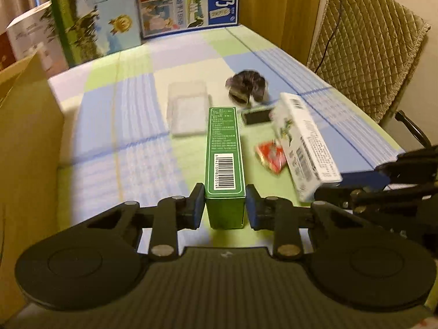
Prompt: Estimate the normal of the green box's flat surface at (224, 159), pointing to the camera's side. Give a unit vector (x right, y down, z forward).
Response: [-0.04, -0.65, -0.76]

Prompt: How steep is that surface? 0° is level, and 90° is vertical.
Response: 5 deg

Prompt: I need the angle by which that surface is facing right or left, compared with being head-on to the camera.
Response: Left by 2 deg

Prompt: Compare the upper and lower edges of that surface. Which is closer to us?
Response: The lower edge

